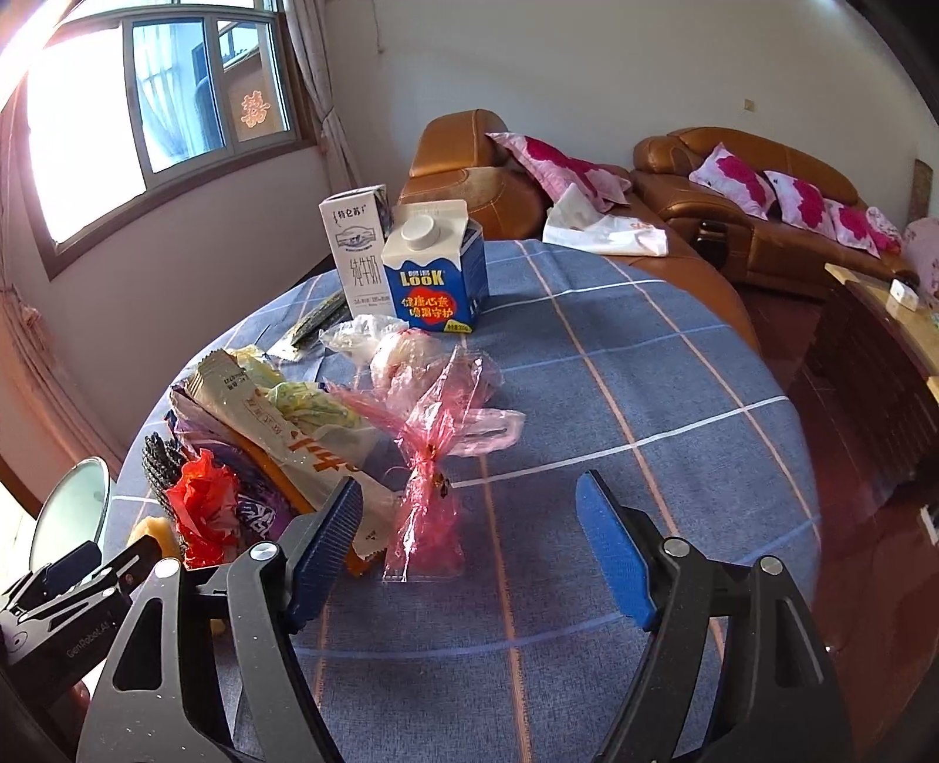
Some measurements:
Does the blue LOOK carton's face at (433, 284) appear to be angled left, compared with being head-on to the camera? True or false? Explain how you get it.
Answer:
Normal (right, down, forward): (-0.27, 0.64, -0.72)
Result: true
